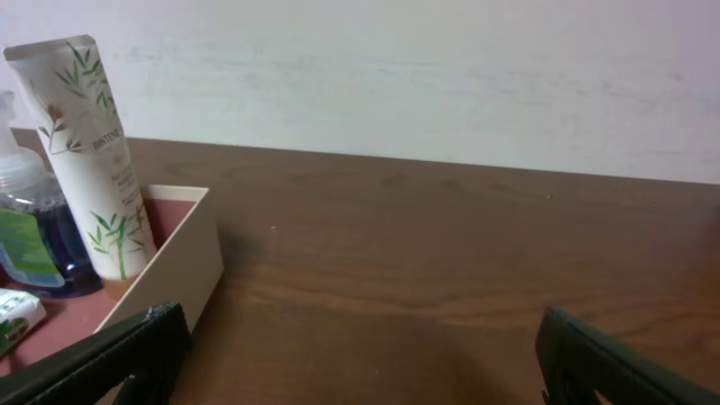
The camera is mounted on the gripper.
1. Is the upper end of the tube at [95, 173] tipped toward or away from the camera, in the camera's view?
toward
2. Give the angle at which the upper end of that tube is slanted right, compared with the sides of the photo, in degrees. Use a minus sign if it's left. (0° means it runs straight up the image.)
-21
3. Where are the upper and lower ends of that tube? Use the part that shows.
[43, 35] and [139, 290]
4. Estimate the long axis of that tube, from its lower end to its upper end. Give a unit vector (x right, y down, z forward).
x=-0.02, y=-0.89, z=-0.46
